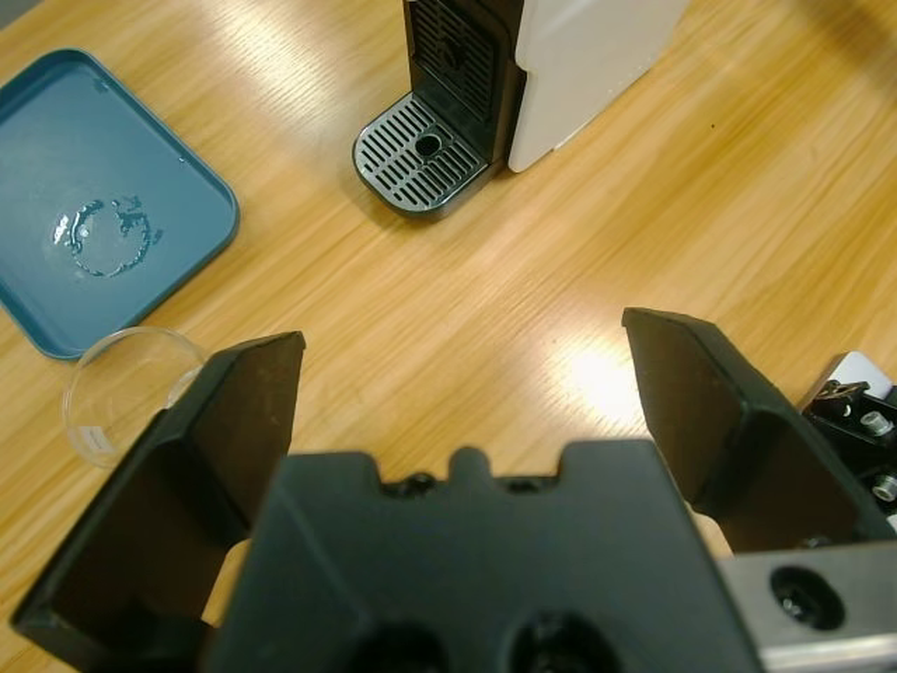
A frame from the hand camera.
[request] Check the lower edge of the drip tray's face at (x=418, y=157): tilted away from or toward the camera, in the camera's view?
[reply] toward
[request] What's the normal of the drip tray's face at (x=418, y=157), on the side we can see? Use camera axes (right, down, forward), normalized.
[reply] x=0.03, y=-0.24, z=-0.97
